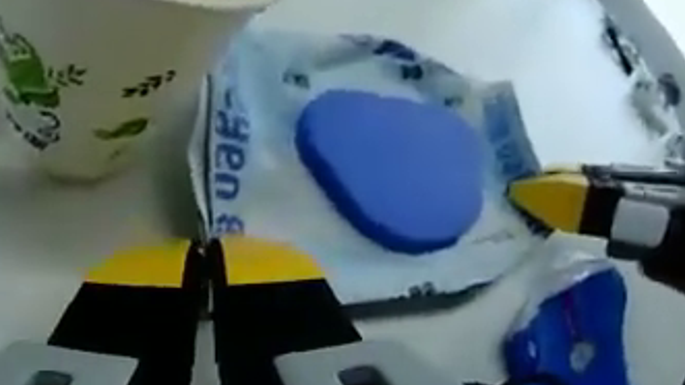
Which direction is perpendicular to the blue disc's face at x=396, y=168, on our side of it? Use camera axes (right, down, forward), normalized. x=0.56, y=-0.44, z=-0.70
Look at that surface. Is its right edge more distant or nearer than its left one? More distant.
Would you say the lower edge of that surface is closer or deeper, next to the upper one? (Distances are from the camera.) Closer.
